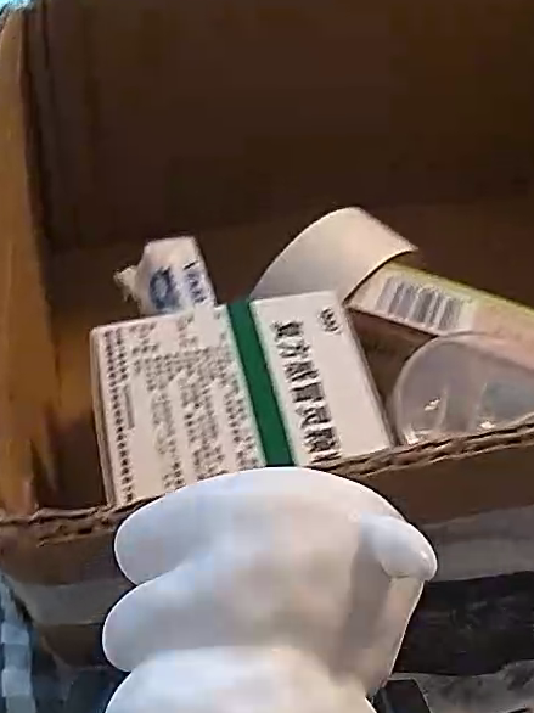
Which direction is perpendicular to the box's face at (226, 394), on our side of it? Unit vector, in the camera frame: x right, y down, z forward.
(-0.08, -0.67, -0.74)

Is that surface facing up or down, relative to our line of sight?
up

